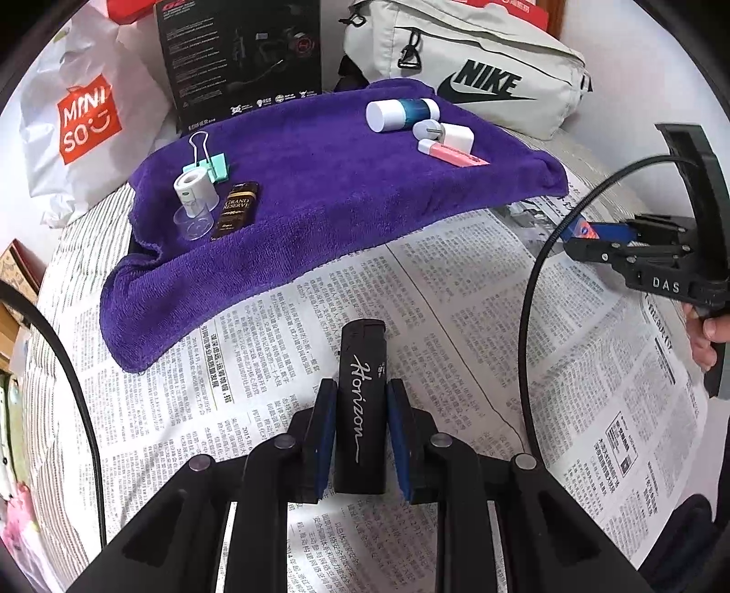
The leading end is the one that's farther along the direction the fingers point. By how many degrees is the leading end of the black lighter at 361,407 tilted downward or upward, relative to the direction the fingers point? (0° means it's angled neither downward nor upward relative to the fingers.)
45° upward.
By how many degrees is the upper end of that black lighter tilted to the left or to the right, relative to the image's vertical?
2° to the right.
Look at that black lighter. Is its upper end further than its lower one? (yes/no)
Yes.
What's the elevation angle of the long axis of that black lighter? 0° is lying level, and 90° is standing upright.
2°.
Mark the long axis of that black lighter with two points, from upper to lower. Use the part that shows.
363,318 and 359,494
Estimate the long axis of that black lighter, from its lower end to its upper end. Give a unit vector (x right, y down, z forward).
x=0.02, y=-0.83, z=0.55
